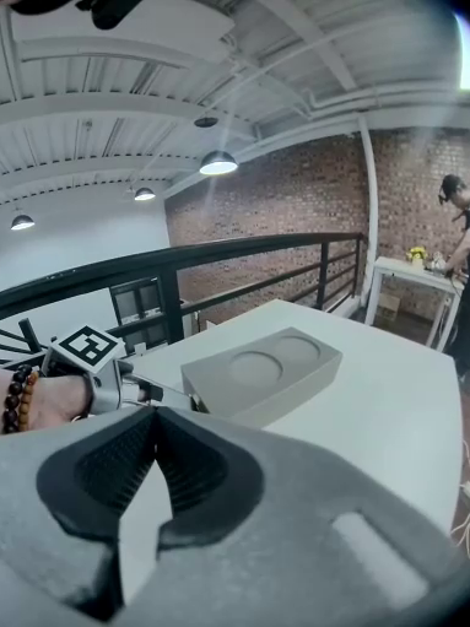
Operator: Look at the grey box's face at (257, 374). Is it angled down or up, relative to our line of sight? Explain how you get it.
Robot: Normal (right, down, forward): x=0.04, y=-0.90, z=-0.44
Result: Up.
